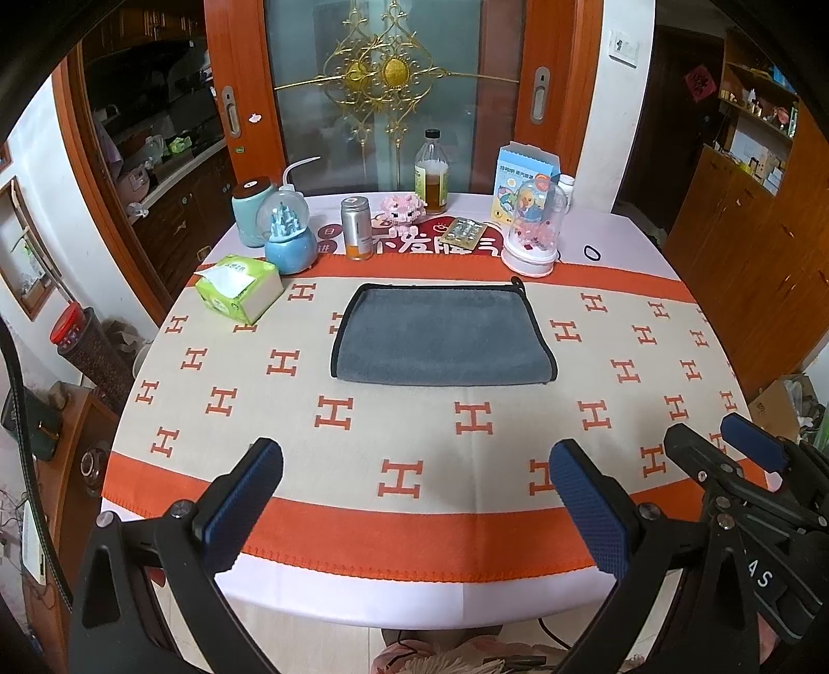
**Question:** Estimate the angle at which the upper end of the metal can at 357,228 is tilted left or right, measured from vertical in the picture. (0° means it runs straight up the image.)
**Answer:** 5 degrees left

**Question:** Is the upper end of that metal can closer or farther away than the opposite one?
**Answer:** closer

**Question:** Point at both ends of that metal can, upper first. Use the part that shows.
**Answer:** 354,196 and 360,260

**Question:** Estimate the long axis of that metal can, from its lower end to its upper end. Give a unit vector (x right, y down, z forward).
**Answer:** (0.00, -0.75, -0.66)

